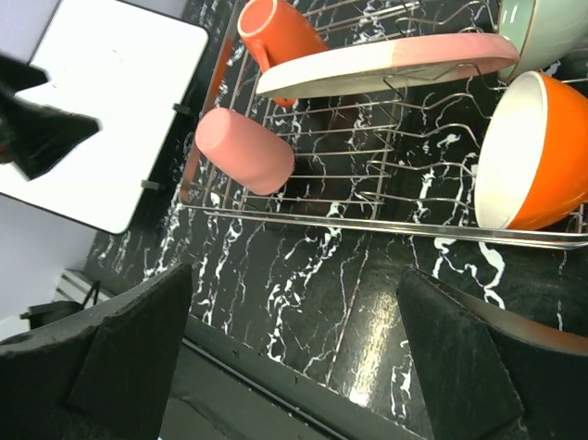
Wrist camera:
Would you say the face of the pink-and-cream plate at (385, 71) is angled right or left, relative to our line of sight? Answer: Right
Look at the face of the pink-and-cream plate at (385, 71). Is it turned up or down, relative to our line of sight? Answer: Down
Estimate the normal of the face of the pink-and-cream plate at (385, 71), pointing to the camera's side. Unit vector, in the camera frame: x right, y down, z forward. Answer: (0.10, 0.96, 0.26)
